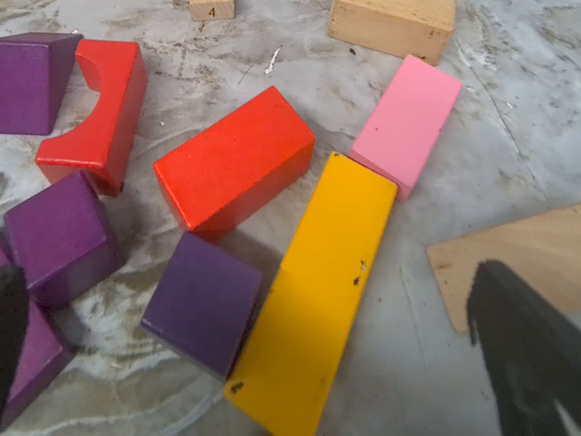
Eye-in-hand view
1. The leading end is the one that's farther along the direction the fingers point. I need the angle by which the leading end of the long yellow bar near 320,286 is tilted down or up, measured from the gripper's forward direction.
up by 23 deg
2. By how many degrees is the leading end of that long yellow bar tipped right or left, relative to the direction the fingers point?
right by 28 deg
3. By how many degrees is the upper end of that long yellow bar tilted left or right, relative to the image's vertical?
right by 19 deg
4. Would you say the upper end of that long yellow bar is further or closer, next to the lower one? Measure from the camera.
further
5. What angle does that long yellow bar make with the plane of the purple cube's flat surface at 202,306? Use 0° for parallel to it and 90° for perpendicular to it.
3 deg
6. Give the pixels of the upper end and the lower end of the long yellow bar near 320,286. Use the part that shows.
361,165 and 269,432
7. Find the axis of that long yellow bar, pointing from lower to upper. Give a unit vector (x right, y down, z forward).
[0.41, -0.85, 0.32]
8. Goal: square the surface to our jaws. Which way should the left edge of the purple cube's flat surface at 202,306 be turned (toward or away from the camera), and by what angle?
0 deg
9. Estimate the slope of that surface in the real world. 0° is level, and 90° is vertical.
4 deg
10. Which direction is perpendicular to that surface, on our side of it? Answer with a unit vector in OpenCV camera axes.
[0.08, -0.27, -0.96]
